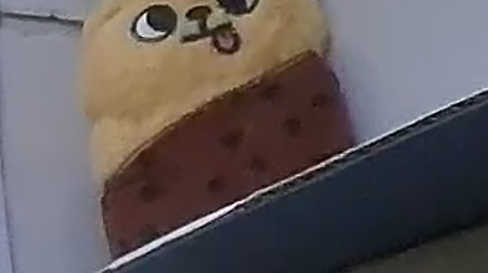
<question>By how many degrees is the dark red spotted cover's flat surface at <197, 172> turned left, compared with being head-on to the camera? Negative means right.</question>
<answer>22</answer>
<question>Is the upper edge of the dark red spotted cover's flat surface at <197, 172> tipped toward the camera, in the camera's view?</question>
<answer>nope</answer>
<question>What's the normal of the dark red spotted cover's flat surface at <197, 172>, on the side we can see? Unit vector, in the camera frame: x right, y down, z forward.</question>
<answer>(-0.31, -0.31, -0.90)</answer>
